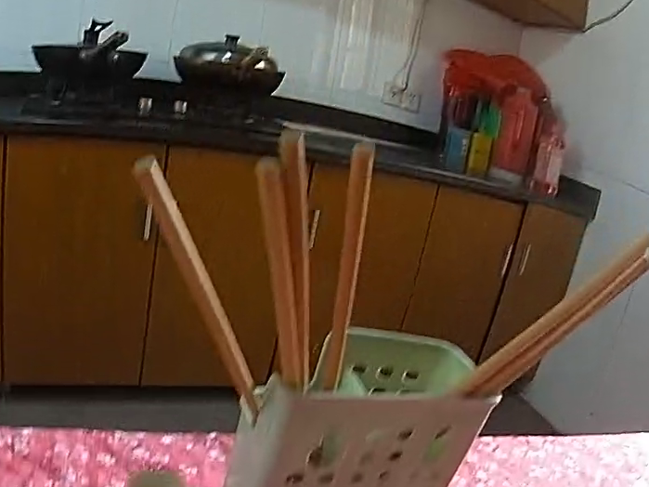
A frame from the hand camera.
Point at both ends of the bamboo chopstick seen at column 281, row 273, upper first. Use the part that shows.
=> column 268, row 158 and column 290, row 389
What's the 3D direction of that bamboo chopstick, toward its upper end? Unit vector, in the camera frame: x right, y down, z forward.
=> (-0.02, -0.79, -0.62)
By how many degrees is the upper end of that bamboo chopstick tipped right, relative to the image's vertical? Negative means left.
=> -6
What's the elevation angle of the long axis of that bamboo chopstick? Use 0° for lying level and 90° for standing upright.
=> 62 degrees
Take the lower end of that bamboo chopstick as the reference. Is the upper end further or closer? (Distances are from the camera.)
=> Closer
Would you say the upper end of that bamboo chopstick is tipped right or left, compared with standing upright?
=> Left
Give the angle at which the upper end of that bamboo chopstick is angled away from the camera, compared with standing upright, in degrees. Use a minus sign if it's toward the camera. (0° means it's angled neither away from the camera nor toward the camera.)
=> -25
